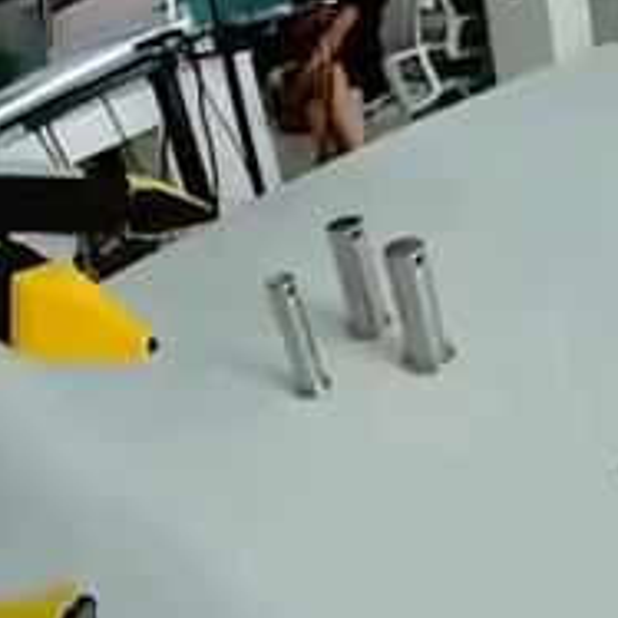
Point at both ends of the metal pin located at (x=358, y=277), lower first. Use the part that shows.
(x=374, y=338) and (x=343, y=216)
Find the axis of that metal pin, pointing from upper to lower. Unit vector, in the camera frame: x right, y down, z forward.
x=0.26, y=0.87, z=0.42
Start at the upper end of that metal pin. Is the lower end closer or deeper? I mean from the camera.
deeper
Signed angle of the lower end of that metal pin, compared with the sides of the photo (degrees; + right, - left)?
14
